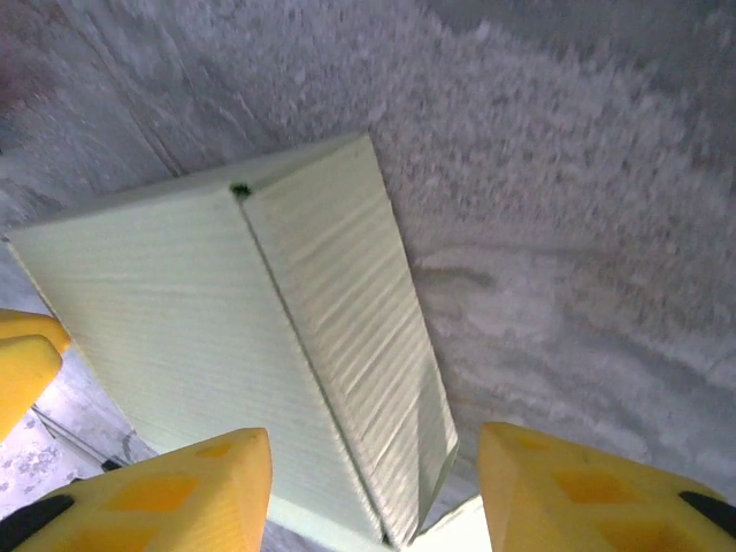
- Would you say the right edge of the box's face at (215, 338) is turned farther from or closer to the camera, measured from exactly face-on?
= closer
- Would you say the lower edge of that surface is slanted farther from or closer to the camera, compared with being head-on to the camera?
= farther
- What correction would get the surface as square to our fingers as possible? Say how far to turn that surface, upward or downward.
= turn it 8° up
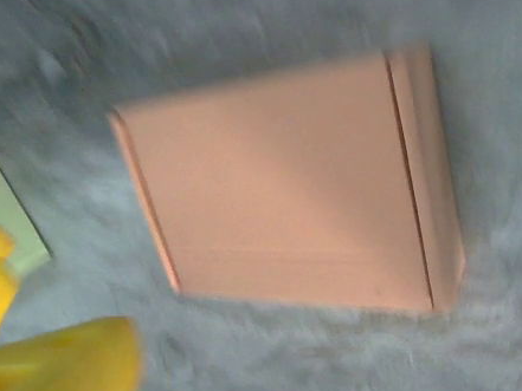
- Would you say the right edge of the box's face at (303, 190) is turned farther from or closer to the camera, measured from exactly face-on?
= closer
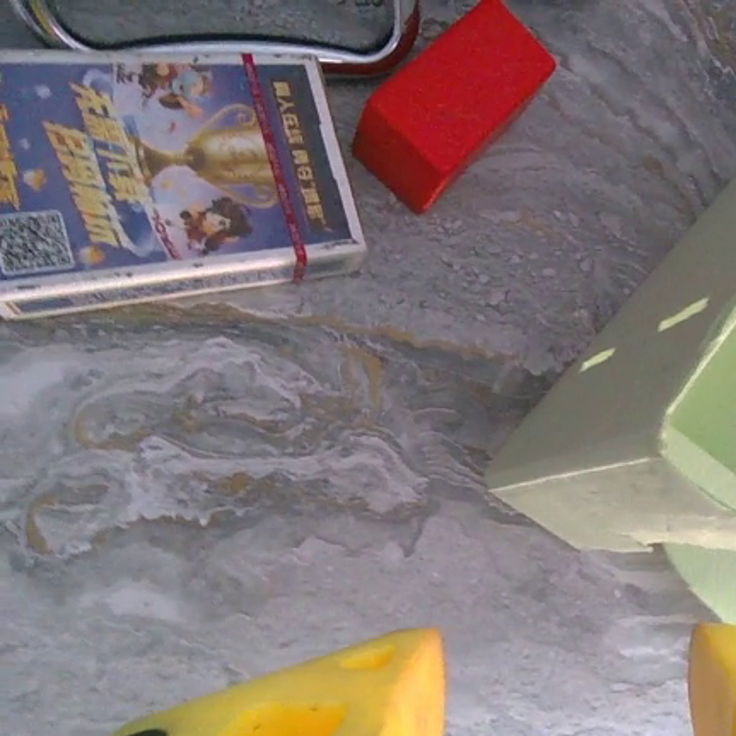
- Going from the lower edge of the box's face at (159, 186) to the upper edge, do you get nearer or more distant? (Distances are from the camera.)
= more distant
